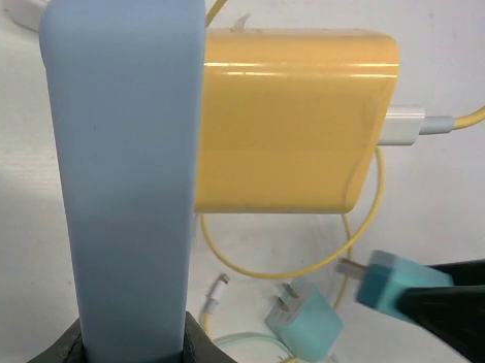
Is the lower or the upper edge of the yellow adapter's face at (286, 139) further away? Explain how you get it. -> Normal (right, down, forward): [0.17, 0.38, -0.91]
Result: The lower edge.
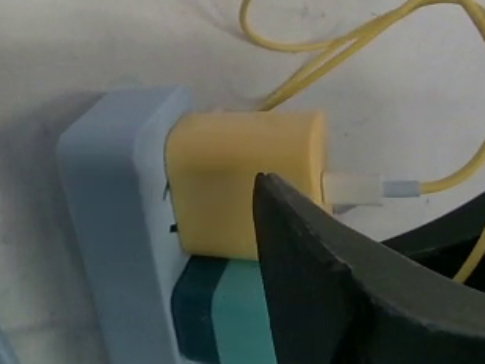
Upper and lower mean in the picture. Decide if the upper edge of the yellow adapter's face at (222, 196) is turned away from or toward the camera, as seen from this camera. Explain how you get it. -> Normal (right, down, forward): [-0.21, 0.46, -0.86]
Result: Toward the camera.
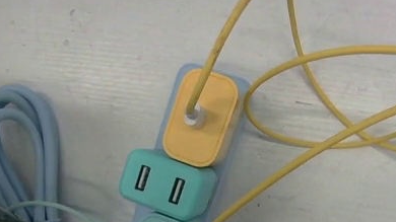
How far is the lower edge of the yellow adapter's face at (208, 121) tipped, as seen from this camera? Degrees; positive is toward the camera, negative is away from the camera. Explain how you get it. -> Normal (right, down, forward): [-0.20, -0.14, -0.97]
Result: 7
